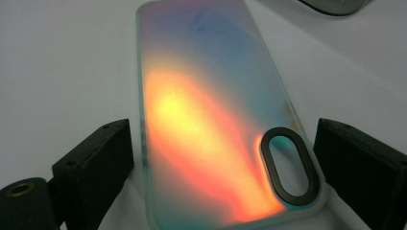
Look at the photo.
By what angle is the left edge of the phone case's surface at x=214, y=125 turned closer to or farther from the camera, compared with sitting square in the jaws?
3° farther from the camera.
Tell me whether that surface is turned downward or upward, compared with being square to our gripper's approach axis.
Upward.
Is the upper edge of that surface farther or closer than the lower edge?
Farther.
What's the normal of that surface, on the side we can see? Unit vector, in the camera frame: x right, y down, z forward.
x=-0.04, y=-0.45, z=-0.89
